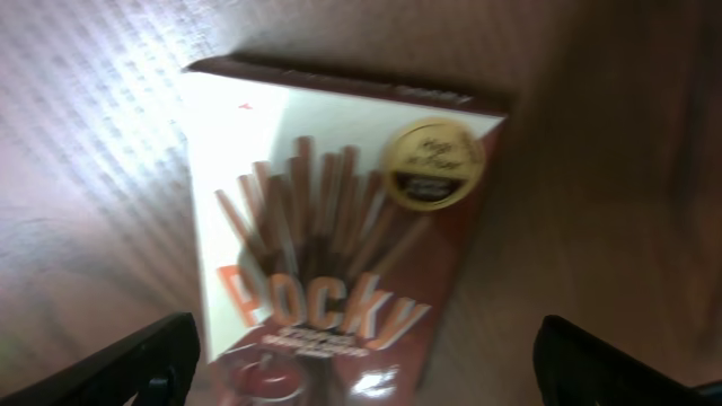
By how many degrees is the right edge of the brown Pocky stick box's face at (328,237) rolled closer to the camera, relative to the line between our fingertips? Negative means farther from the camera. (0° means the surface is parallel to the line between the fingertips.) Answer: 1
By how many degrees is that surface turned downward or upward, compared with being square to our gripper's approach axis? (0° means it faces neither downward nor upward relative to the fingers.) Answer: 3° downward
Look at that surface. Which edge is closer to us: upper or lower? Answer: the upper edge
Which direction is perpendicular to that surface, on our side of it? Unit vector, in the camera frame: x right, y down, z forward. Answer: x=-0.03, y=0.48, z=-0.88
